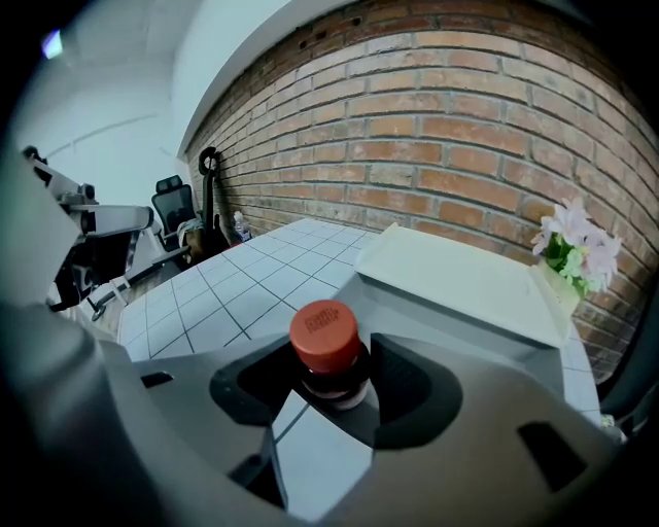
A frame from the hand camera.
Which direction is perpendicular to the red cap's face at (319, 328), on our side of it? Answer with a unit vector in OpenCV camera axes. [-0.08, -0.82, -0.56]
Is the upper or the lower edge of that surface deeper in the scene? The upper edge
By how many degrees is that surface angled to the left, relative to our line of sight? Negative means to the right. 8
